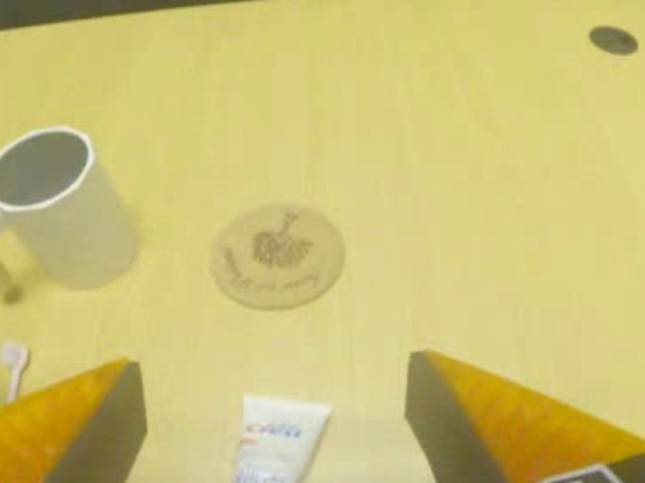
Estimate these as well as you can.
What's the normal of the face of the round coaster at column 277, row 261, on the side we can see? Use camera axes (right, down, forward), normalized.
(-0.06, -0.55, -0.83)
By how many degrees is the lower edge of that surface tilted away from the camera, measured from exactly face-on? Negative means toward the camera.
-31
